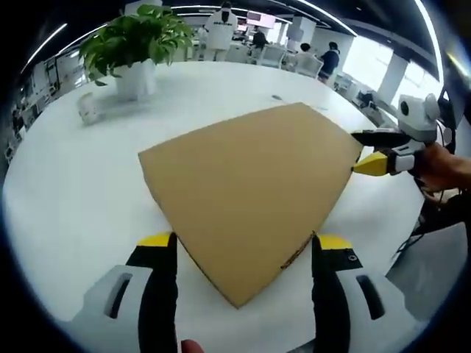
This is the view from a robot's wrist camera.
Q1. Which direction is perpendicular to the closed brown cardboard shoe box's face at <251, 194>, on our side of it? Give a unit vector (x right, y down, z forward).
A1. (0.12, -0.61, -0.78)

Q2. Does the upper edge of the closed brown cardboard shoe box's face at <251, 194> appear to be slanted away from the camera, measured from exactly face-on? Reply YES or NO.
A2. YES

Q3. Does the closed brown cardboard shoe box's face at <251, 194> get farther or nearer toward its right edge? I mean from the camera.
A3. Farther.

